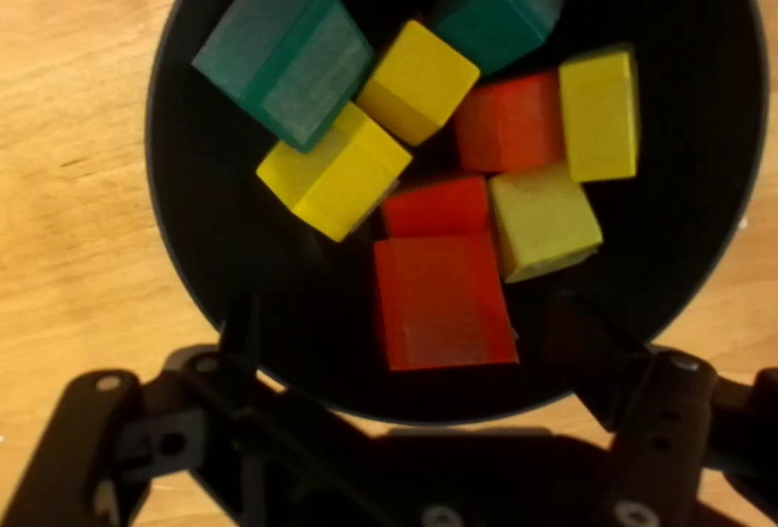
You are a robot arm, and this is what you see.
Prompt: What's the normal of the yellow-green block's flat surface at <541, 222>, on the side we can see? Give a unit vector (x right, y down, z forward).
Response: [-0.14, 0.00, -0.99]

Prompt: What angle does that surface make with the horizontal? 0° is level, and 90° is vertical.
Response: 24°

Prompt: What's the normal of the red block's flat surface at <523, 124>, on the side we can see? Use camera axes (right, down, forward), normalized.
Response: [-0.03, 0.37, -0.93]

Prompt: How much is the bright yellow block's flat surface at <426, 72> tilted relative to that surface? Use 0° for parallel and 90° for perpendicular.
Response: 7°

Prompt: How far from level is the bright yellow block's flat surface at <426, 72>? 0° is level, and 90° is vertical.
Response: 2°

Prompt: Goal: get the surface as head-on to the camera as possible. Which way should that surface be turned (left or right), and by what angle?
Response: turn it 8° left

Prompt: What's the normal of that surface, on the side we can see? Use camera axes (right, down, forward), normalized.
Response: [0.08, 0.32, -0.94]

